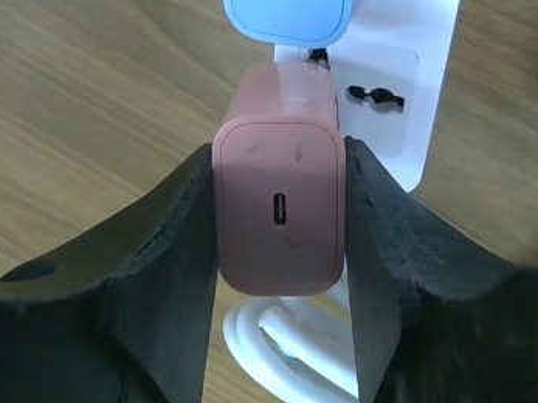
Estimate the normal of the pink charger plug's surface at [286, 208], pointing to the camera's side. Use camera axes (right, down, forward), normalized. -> (-0.09, 0.46, -0.88)
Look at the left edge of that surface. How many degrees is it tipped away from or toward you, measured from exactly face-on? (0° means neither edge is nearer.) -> 4 degrees away from me
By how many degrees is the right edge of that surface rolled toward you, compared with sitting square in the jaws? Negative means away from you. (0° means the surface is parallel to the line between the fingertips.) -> 2
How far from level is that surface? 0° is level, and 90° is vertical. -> 16 degrees
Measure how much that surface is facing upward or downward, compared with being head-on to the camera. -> 28 degrees downward
